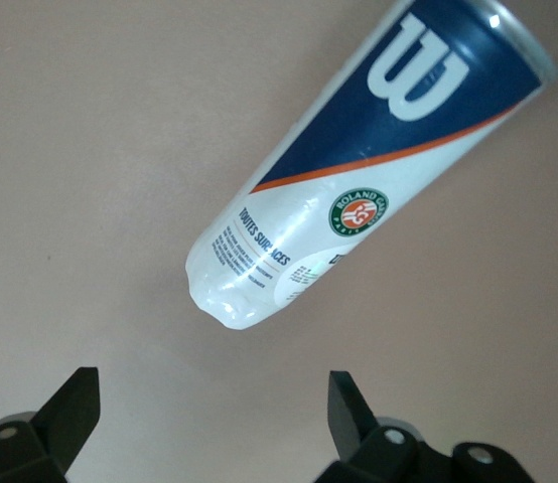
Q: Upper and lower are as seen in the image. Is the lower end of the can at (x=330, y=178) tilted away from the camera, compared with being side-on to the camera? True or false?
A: true
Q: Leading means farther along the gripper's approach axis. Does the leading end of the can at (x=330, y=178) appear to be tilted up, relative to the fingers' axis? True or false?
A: false
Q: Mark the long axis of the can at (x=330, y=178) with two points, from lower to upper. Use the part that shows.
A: (x=202, y=309) and (x=501, y=4)
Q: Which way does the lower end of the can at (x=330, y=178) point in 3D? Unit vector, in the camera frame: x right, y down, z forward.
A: (-0.63, 0.63, 0.45)
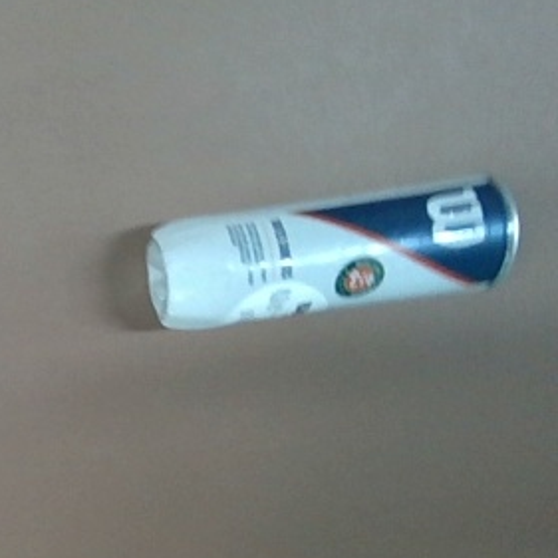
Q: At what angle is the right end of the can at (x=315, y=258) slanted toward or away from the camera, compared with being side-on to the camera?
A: 22° away from the camera
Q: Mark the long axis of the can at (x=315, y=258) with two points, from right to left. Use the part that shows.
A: (x=518, y=227) and (x=148, y=283)
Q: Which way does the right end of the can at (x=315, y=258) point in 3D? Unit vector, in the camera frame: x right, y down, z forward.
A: (0.94, -0.12, 0.33)
